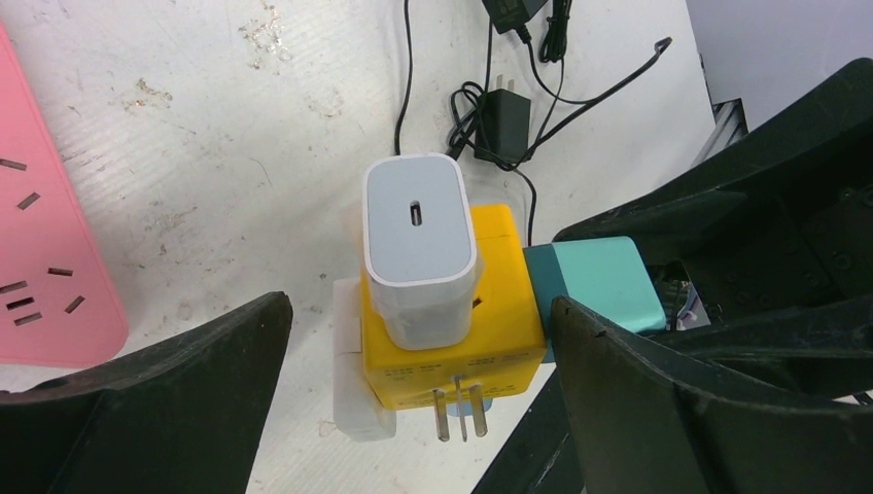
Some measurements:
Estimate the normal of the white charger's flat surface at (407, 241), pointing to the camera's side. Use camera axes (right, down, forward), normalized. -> [-0.04, -0.46, -0.89]
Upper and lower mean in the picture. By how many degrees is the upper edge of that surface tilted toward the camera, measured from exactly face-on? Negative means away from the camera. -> -28
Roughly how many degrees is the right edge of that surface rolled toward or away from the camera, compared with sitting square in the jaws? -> toward by 2°
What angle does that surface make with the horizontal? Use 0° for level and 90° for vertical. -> 50°
